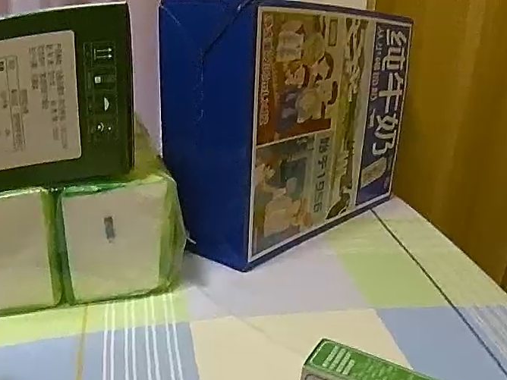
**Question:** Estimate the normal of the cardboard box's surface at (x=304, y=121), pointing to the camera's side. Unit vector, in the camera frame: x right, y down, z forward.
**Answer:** [0.79, 0.23, -0.56]

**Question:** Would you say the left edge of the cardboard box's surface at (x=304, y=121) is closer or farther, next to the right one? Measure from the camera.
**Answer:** closer

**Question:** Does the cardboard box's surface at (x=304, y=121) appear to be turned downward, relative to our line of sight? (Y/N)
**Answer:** Y

